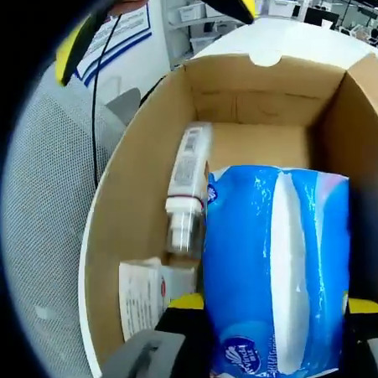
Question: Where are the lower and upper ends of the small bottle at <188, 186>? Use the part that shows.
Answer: <183, 253> and <201, 121>

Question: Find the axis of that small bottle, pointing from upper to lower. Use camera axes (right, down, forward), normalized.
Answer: (-0.12, 0.93, -0.36)

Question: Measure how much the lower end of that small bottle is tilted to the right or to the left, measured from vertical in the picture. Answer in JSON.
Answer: {"direction": "left", "degrees": 8}

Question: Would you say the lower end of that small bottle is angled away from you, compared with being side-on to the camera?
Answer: nope

